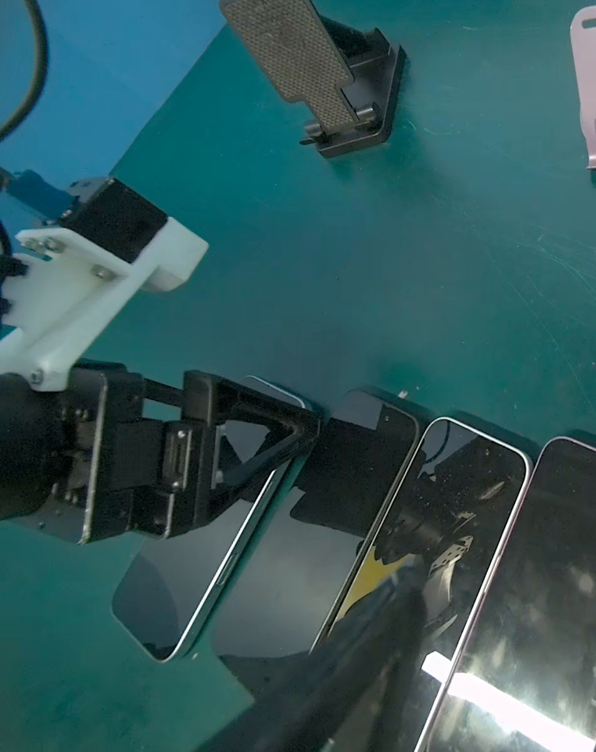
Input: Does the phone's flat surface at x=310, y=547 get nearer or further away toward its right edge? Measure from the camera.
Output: nearer
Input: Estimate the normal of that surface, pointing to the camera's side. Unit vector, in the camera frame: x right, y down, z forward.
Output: [-0.72, -0.32, -0.62]
